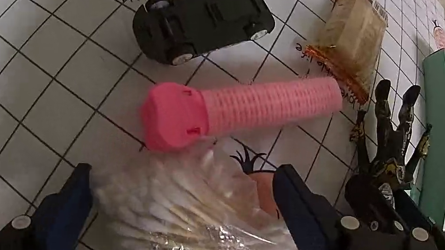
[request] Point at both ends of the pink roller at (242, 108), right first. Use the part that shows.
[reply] (341, 92) and (142, 123)
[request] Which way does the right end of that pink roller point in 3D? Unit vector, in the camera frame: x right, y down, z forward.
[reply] x=0.89, y=-0.15, z=0.43
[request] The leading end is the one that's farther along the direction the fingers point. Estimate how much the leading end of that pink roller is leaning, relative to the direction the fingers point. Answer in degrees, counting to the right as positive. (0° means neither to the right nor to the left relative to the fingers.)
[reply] 71
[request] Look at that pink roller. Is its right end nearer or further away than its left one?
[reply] Further away
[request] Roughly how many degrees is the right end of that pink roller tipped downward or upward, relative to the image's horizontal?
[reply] Up by 9°
